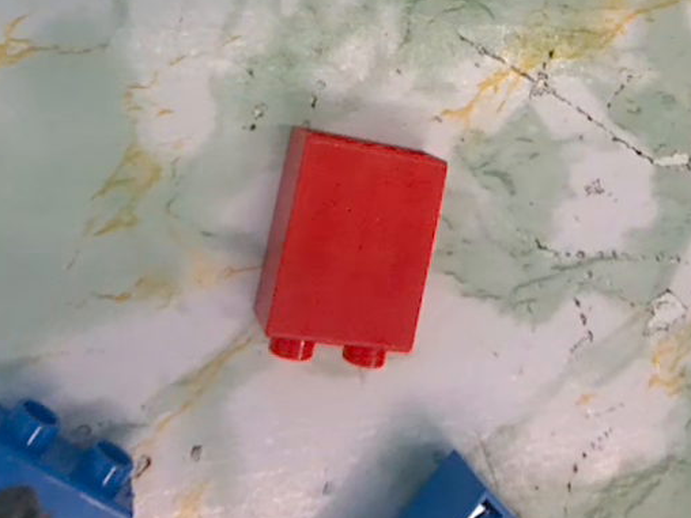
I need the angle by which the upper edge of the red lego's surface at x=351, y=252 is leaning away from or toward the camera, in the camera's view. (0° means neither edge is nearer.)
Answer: toward by 14°
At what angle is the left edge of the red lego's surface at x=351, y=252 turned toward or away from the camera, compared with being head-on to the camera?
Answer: toward by 15°
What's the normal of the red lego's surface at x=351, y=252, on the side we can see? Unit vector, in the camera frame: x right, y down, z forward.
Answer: [0.24, 0.24, -0.94]
